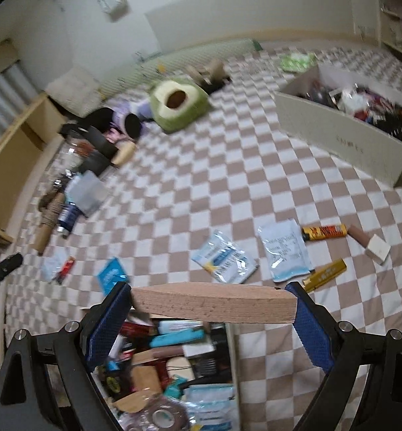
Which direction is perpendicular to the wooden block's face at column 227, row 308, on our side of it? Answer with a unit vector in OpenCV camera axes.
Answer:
(-0.17, -0.02, -0.98)
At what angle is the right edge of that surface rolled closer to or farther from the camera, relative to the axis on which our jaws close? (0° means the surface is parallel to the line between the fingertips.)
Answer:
8° closer.
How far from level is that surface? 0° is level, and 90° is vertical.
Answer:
32°.
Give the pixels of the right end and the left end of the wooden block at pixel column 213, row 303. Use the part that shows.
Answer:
column 296, row 303 and column 131, row 295
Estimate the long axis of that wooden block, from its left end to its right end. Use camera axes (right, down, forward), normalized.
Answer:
(0.99, 0.01, -0.16)
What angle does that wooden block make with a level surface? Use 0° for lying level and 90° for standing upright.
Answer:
11°.
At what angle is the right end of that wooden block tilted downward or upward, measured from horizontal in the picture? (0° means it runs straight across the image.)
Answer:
3° down.
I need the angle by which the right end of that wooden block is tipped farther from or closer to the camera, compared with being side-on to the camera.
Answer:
5° closer.
